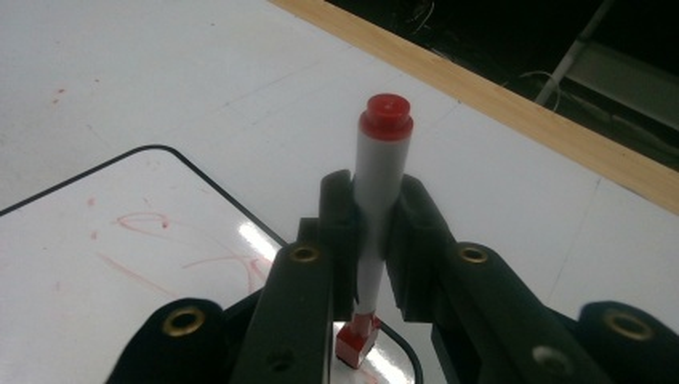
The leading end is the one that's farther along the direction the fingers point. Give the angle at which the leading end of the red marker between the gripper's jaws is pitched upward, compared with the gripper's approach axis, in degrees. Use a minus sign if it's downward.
-73
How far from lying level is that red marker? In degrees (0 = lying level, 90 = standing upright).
75°
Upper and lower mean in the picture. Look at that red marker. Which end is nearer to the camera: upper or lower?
upper
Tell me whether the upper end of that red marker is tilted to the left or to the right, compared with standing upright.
left
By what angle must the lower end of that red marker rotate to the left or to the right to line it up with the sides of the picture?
turn it 6° right
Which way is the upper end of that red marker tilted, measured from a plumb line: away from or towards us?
away
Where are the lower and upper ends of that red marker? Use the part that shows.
(360, 368) and (388, 94)
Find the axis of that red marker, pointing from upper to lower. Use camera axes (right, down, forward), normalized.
(-0.02, 0.82, 0.58)
